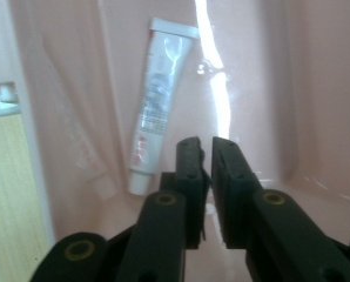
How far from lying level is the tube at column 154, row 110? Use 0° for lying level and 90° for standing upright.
1 degree

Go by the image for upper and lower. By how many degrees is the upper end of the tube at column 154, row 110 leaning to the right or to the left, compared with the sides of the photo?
11 degrees to the right

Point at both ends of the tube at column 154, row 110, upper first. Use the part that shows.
column 173, row 20 and column 137, row 194

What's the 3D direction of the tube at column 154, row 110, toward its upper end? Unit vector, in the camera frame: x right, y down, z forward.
[0.21, -0.97, -0.12]

